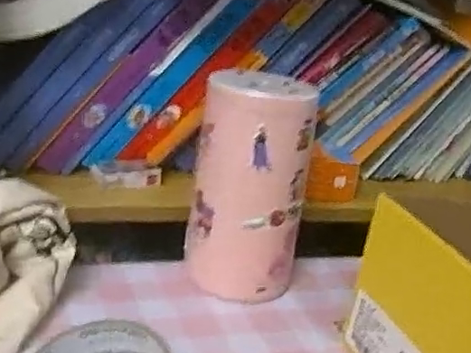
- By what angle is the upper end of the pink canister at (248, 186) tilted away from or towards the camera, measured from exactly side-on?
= Towards by 20 degrees
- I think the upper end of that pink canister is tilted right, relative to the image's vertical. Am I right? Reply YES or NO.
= YES
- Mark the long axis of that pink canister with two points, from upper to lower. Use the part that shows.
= (264, 73) and (229, 299)
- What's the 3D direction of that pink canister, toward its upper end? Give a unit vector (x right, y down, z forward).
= x=0.14, y=-0.94, z=-0.32
